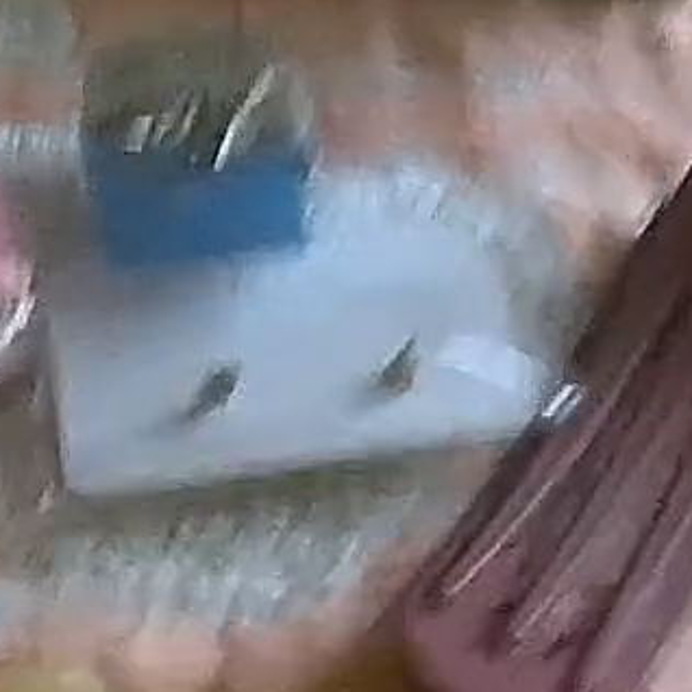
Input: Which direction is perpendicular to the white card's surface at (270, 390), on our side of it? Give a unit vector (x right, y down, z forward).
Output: (0.02, -0.61, -0.79)
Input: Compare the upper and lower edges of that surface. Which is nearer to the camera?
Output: Lower
